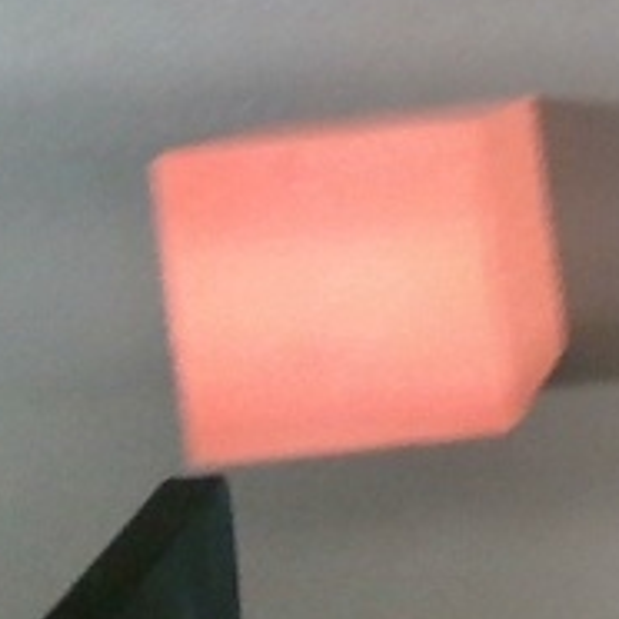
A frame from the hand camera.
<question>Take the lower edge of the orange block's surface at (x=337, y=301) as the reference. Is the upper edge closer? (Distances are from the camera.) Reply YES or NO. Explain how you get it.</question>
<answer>Normal (right, down, forward): x=-0.30, y=0.21, z=-0.93
Result: YES</answer>
